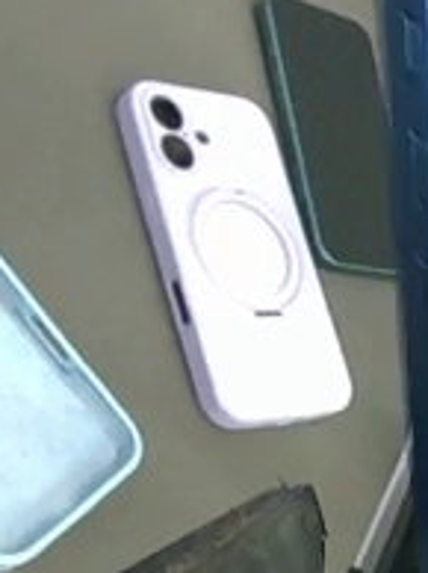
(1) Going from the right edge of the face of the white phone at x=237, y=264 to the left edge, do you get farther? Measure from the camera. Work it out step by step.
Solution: Normal (right, down, forward): [0.59, -0.38, -0.71]
Result: No
